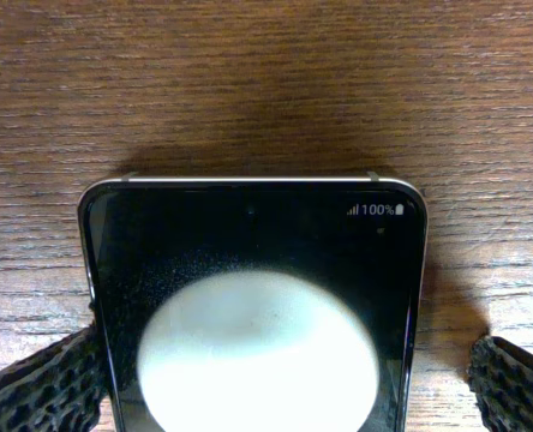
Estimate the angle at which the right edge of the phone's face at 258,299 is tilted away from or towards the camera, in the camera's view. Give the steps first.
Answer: Normal (right, down, forward): x=-0.07, y=0.23, z=-0.97
Result: Towards by 6 degrees
